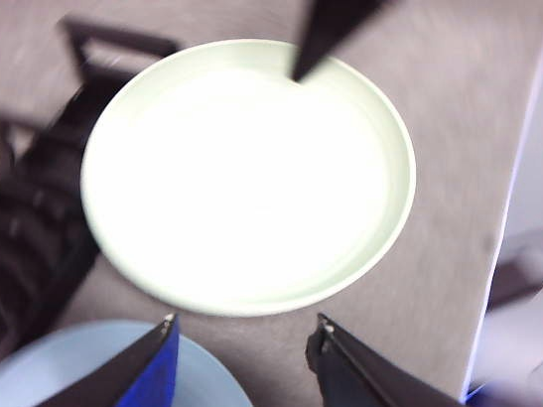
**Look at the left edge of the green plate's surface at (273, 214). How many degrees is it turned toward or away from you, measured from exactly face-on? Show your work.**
Normal (right, down, forward): x=0.00, y=-0.36, z=-0.93
Result: 0 deg

